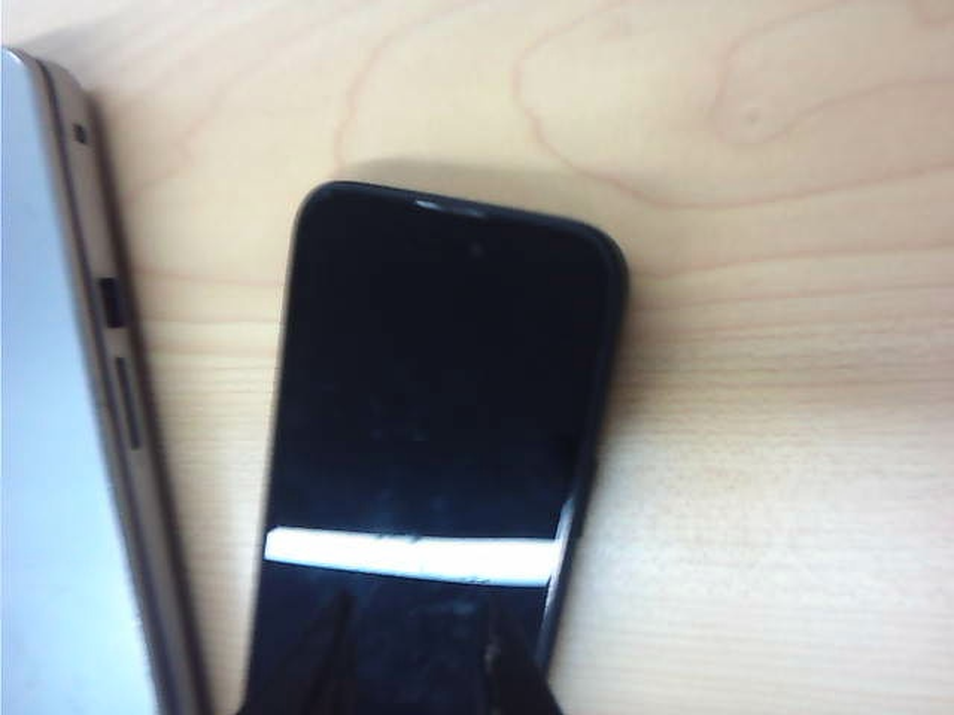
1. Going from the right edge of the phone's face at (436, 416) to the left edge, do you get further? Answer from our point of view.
Yes.
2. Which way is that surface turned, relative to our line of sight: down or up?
Down.
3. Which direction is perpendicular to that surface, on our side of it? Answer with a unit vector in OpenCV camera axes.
x=-0.32, y=0.14, z=-0.94
